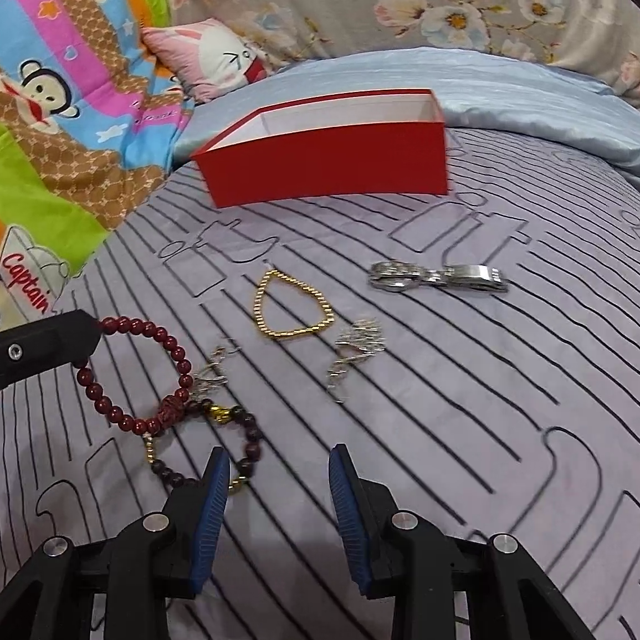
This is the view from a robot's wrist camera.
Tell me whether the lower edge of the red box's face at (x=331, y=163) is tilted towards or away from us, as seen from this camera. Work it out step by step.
Normal (right, down, forward): x=-0.23, y=0.76, z=-0.61
Result: away from us
